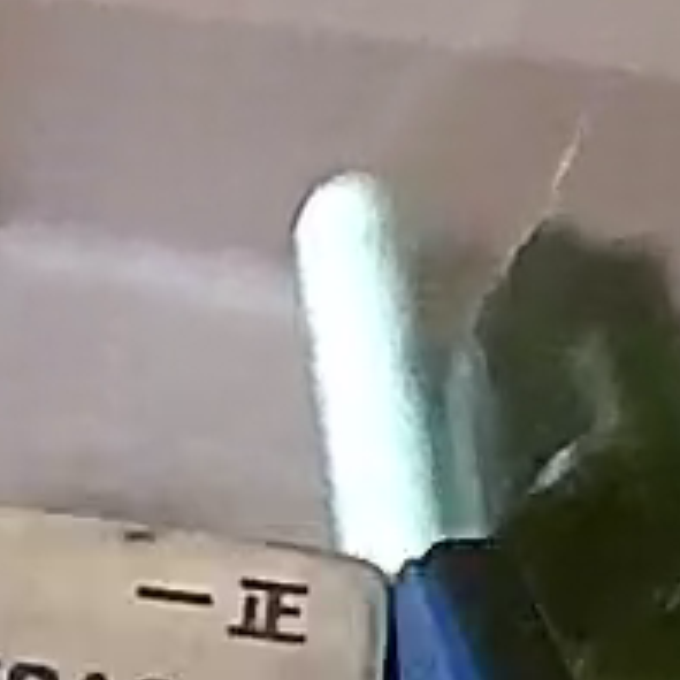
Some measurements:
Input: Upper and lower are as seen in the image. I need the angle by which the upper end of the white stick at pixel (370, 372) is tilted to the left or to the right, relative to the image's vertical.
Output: 10° to the left
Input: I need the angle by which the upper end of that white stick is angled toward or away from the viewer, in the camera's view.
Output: 47° away from the viewer
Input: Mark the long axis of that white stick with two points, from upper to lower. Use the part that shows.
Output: (335, 175) and (404, 570)
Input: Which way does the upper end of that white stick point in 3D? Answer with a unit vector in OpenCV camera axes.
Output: (-0.11, -0.66, 0.74)
